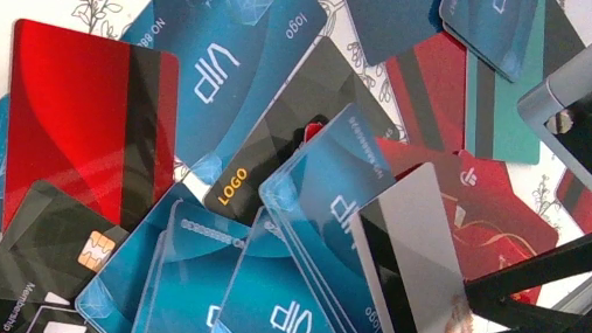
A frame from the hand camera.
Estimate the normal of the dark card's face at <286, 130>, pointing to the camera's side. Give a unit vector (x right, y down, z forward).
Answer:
x=0.66, y=-0.15, z=-0.74
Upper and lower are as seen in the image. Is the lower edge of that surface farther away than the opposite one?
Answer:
no
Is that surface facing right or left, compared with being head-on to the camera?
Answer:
right
